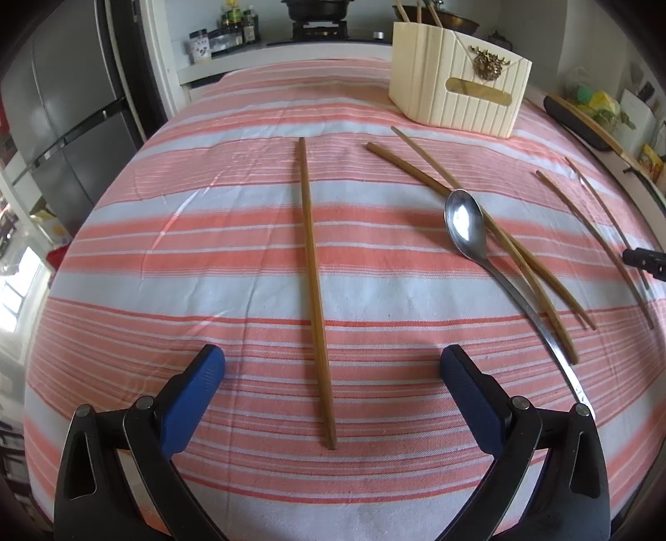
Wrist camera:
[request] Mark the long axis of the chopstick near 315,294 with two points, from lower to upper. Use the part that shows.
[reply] 332,449 and 301,137
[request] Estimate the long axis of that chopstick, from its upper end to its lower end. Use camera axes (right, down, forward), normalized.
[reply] x=0.12, y=0.82, z=-0.57
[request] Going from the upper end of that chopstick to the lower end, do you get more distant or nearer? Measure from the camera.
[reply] Nearer.
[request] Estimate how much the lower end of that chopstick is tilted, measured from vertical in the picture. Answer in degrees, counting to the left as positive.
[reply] -6
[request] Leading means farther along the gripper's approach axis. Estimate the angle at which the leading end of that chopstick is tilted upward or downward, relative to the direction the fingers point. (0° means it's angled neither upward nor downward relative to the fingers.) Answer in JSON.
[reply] {"direction": "up", "degrees": 41}
